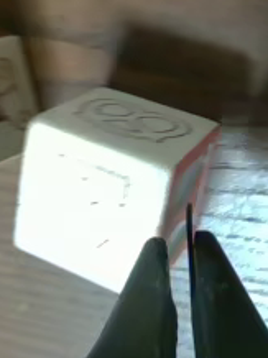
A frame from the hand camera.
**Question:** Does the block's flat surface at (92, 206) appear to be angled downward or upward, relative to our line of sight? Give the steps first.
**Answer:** Normal (right, down, forward): (-0.39, 0.34, -0.85)
Result: down

